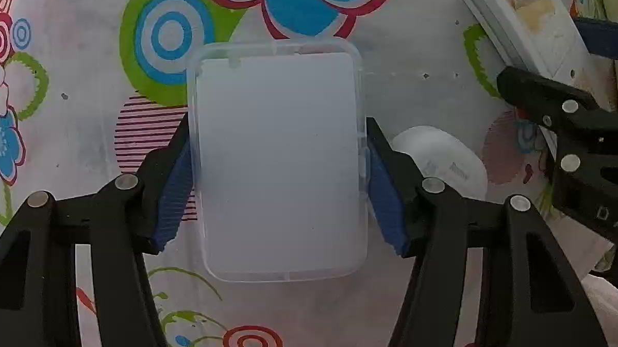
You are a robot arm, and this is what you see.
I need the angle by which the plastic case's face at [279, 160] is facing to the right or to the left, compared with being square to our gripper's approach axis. Right by 1 degree.
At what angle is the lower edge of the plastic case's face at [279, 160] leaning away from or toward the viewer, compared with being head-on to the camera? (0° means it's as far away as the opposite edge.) Away by 11 degrees.
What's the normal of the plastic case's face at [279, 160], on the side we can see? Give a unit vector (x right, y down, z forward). [0.13, 0.23, -0.97]
